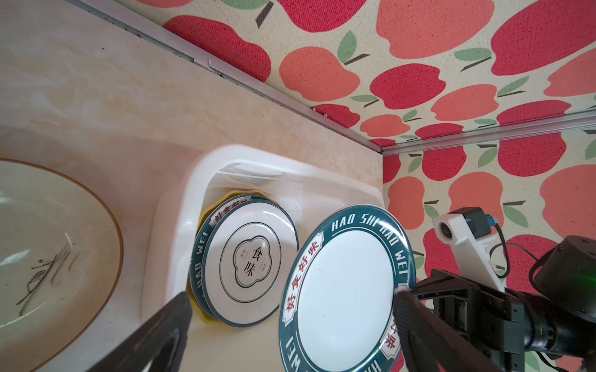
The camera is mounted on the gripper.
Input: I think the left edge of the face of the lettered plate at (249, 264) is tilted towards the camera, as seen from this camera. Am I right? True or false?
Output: true
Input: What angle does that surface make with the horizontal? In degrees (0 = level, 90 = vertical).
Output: 3°
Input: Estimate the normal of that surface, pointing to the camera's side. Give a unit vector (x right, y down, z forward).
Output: x=0.70, y=0.01, z=-0.71
